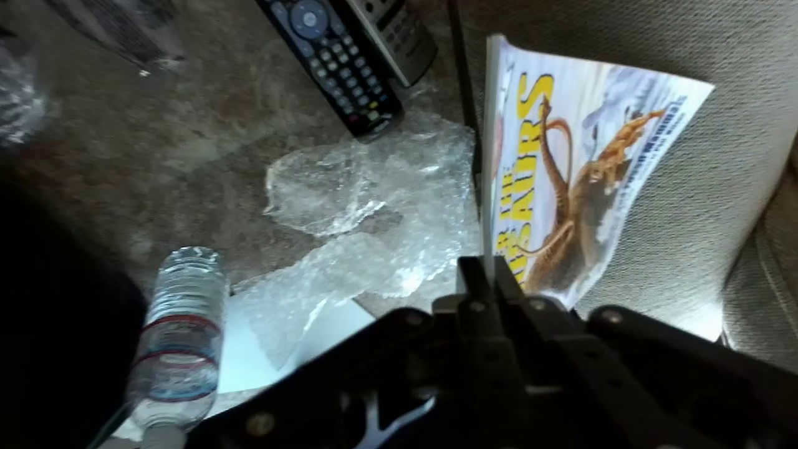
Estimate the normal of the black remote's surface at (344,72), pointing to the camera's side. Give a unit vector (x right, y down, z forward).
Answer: (0.18, 0.67, -0.72)
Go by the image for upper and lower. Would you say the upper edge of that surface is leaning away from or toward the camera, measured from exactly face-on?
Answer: Toward
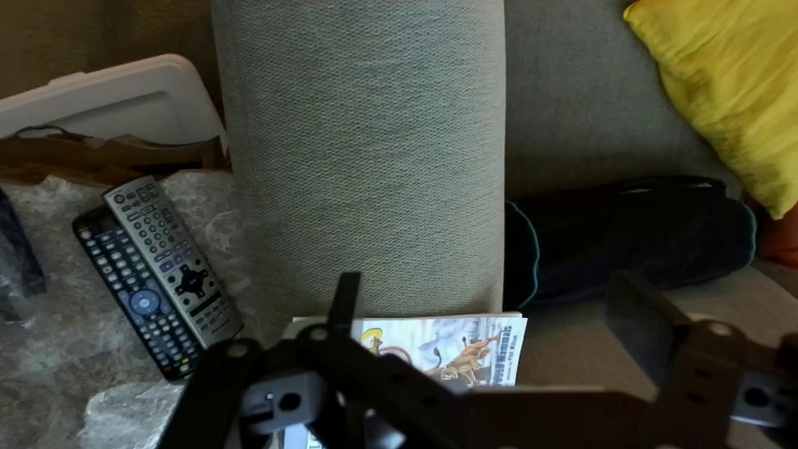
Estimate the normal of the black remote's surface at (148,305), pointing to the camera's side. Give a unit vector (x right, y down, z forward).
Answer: (0.19, 0.25, -0.95)
